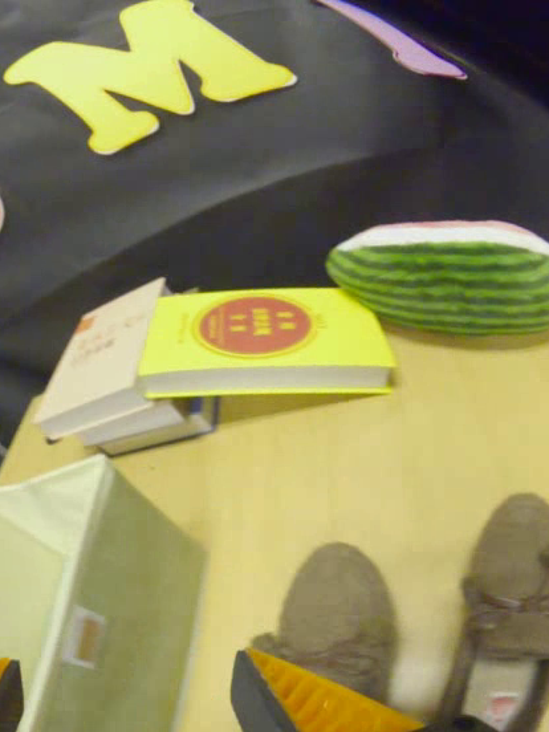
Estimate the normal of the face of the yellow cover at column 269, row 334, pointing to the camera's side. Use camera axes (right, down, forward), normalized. [-0.03, -0.79, -0.61]
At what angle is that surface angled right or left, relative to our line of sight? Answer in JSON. {"direction": "left", "degrees": 5}
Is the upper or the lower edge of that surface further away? Upper.
